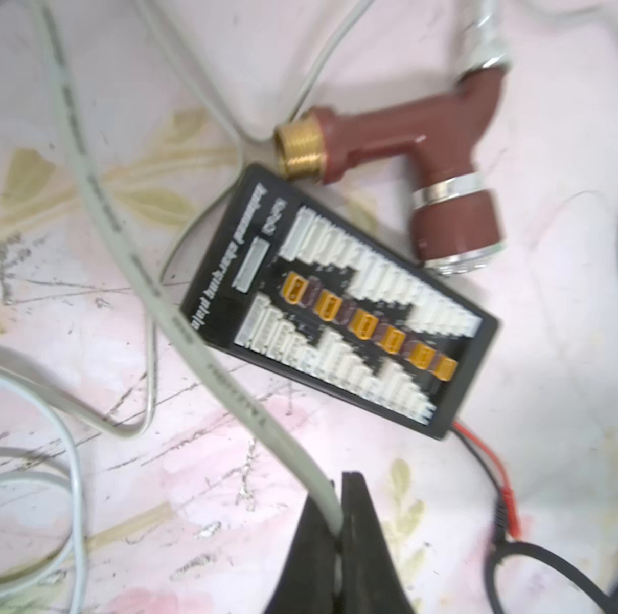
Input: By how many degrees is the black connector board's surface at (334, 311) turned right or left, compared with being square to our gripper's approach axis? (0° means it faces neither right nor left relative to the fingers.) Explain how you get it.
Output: Normal (right, down, forward): (0.25, 0.22, -0.94)
Fingers: (0.07, -0.47, 0.88)
Result: 19° right
